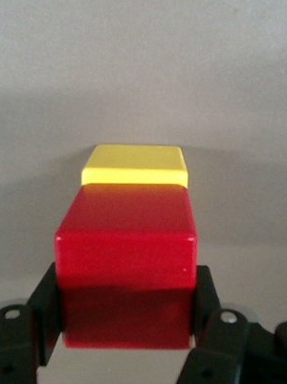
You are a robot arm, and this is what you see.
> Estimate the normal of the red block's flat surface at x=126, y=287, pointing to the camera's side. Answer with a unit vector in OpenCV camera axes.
x=-0.05, y=0.30, z=-0.95
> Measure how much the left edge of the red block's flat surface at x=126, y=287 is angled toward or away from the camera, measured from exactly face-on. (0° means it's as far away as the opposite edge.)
6° away from the camera
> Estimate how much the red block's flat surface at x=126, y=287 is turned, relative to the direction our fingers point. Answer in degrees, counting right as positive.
-2
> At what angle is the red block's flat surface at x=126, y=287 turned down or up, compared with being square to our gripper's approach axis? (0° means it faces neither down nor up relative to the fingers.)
7° down
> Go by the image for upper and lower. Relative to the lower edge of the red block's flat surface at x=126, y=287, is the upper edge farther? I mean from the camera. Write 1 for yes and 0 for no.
0
